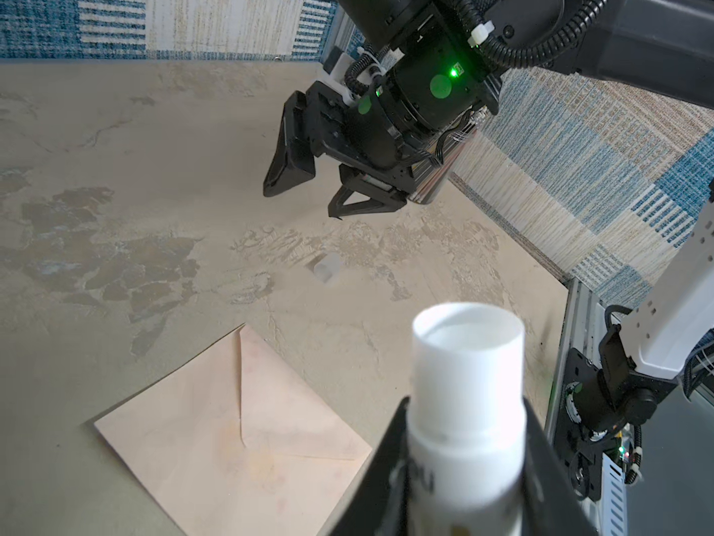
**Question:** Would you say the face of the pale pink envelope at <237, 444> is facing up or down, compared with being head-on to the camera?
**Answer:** Up.

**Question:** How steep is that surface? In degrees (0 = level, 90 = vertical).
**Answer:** 1°.

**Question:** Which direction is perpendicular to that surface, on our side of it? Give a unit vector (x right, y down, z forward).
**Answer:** x=0.35, y=-0.58, z=-0.74

